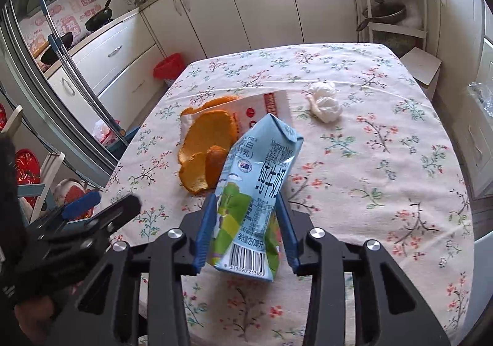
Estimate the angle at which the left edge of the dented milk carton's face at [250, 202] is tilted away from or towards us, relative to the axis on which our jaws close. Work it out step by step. Normal (right, down, forward): x=0.32, y=-0.27, z=-0.91
Line between the fingertips: x=1.00, y=0.00, z=0.00
Result: Towards by 18°.
